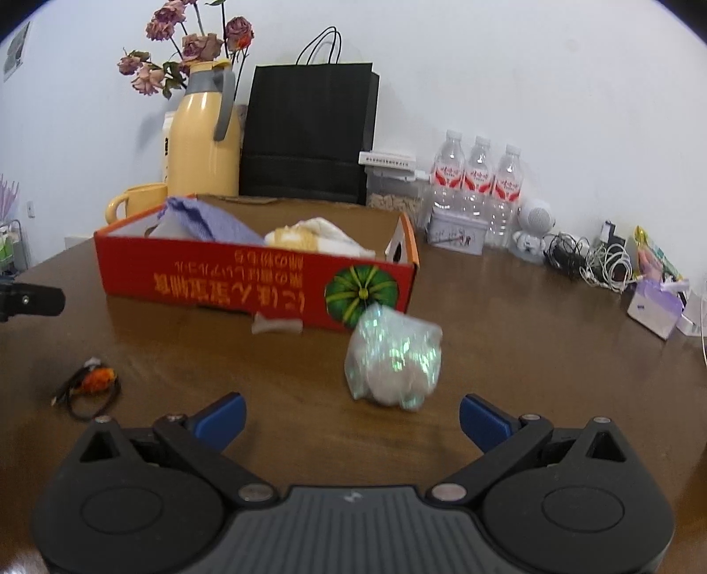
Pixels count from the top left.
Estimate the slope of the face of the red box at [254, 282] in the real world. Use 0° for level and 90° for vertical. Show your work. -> Normal (right, down, forward): (-0.10, 0.45, -0.89)
Up: (0.12, -0.90, -0.41)
Result: 87 deg
